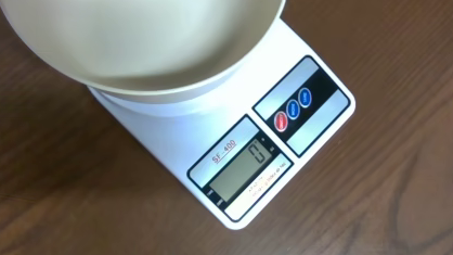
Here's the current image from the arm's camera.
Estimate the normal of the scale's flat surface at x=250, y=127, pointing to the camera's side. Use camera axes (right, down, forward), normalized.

(0.12, -0.20, -0.97)

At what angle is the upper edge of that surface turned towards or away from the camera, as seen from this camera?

Away by 12°

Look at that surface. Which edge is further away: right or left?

Right

